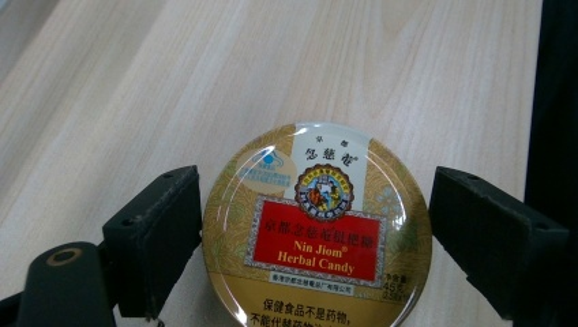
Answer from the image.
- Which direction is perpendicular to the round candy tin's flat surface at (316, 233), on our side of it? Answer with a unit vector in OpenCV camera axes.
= (0.04, -0.25, -0.97)
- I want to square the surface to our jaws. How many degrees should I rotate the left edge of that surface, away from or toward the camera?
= Turn it away from the camera by 2°
